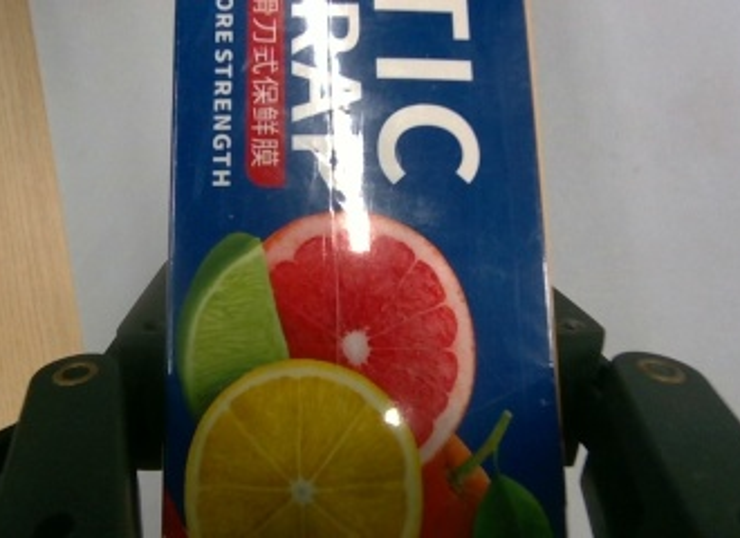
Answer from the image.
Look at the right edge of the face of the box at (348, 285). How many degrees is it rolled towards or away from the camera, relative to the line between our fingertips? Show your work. Normal (right, down, forward): (0.13, -0.15, -0.98)
Line between the fingertips: (0.99, 0.01, 0.13)
Result: 0 degrees
